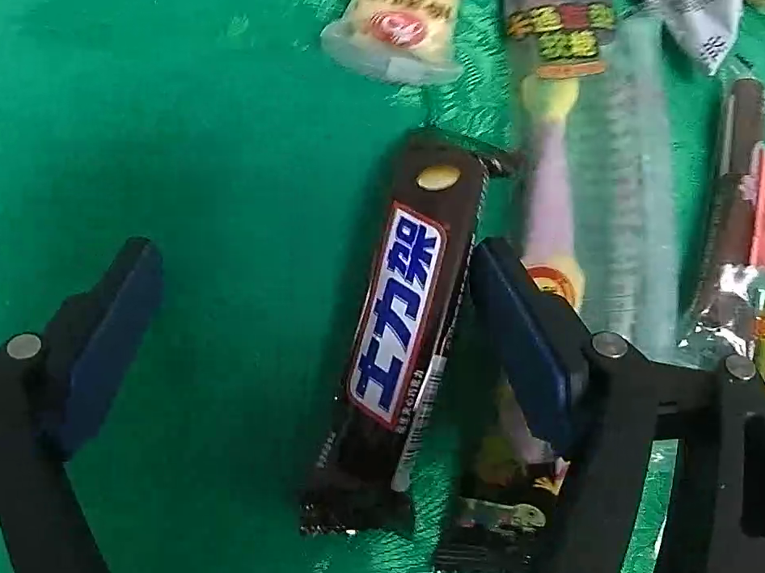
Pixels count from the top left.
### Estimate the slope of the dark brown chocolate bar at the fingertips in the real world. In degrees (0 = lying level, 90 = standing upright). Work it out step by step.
Ends: upper <447, 132>; lower <338, 542>
Axis, lower to upper (right, down, forward): (0.23, -0.97, 0.05)
Up: (0.13, -0.11, -0.99)
Result: 5 deg

